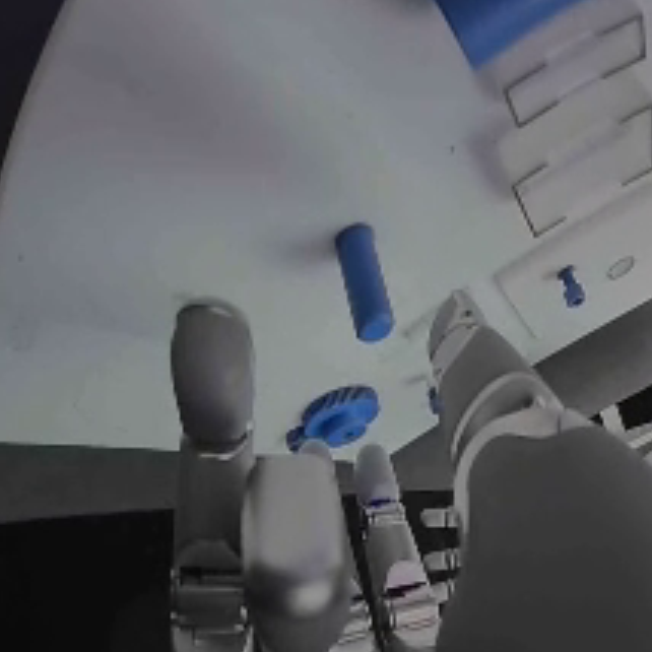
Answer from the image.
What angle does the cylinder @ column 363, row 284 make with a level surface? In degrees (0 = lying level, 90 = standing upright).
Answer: 86 degrees
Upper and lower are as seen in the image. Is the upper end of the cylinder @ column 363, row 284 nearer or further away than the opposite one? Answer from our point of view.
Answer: further away
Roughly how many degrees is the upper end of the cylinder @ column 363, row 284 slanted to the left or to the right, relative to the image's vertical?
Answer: left by 14 degrees
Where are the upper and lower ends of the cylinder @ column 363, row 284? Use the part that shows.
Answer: column 350, row 226 and column 378, row 341
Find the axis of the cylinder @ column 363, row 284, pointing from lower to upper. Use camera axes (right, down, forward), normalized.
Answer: (-0.24, -0.85, 0.48)
